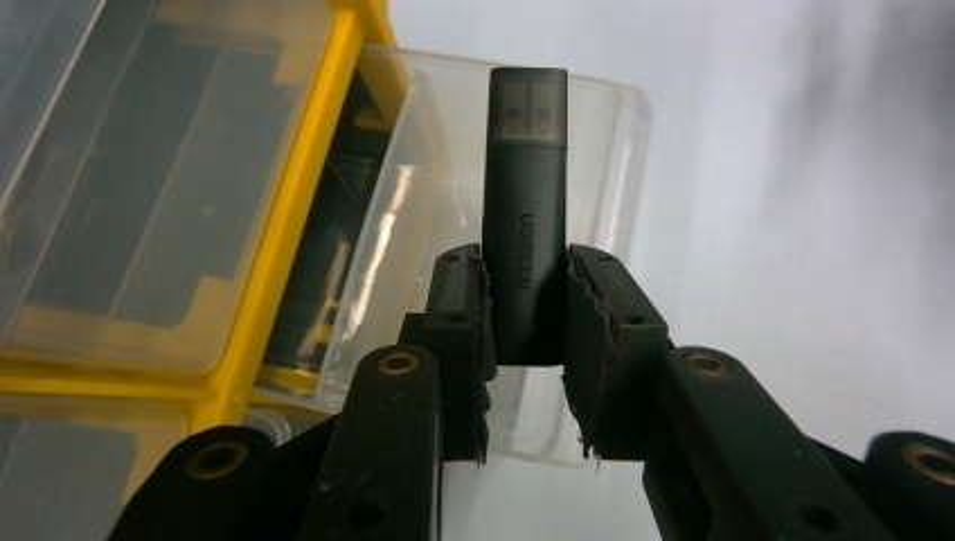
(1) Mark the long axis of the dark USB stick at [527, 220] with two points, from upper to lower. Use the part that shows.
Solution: [531, 67] and [523, 364]
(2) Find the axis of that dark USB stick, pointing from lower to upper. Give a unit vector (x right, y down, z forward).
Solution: x=0.02, y=-1.00, z=-0.09
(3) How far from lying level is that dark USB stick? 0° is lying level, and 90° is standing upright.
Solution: 21 degrees
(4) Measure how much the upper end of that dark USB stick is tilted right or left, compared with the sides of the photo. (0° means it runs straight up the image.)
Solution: 1 degree right
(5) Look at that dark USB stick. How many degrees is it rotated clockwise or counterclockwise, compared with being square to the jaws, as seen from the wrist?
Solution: 1 degree clockwise
